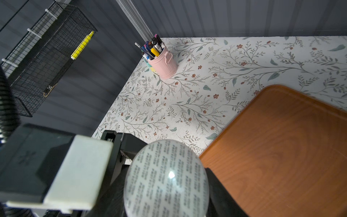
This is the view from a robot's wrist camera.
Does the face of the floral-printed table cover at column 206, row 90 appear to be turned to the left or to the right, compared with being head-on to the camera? left
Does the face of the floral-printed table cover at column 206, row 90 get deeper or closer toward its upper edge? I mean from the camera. deeper
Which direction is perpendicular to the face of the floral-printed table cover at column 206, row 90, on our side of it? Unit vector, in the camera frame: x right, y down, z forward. [-0.45, -0.41, -0.79]
